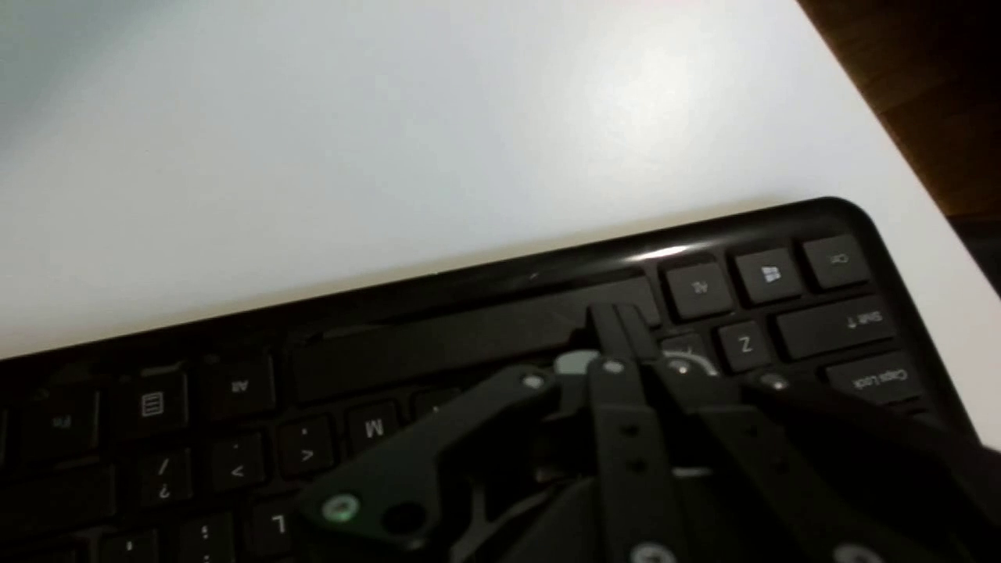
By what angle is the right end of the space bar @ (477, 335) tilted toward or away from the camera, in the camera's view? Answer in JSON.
{"direction": "away", "degrees": 4}

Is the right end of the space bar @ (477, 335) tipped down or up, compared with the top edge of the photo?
Up.

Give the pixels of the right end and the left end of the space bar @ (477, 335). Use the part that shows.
(651, 287) and (294, 385)

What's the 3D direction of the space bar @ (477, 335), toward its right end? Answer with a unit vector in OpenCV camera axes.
x=0.96, y=-0.25, z=0.12

